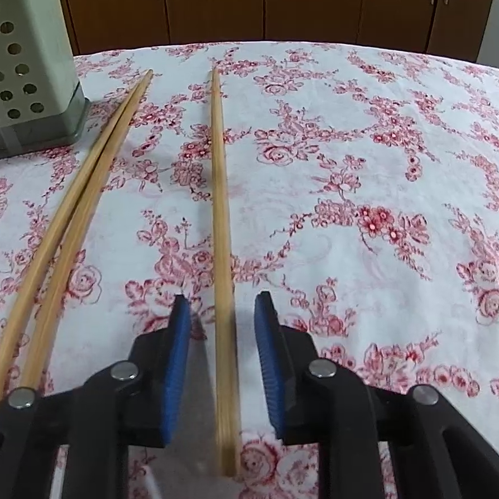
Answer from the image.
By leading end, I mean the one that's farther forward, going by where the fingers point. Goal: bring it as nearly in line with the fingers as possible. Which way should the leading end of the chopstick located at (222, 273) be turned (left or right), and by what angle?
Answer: turn it right by 2°
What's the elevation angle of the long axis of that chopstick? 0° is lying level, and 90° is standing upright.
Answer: 0°
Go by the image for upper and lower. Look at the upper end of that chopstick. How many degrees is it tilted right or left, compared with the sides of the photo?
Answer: left by 2°
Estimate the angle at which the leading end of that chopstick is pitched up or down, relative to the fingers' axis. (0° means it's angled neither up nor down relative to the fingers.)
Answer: up by 35°
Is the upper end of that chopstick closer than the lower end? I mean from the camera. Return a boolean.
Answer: false
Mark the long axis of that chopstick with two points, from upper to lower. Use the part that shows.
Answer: (214, 67) and (231, 476)
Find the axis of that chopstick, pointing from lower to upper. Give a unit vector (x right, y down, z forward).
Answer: (-0.08, -0.82, 0.57)
